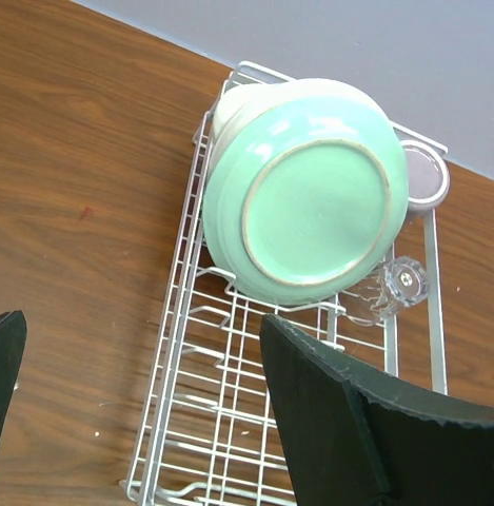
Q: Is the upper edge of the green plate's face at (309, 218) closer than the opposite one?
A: yes
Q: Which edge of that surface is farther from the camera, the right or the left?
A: the right edge
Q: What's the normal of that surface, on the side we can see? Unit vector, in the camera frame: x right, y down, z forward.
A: (0.28, 0.34, -0.90)
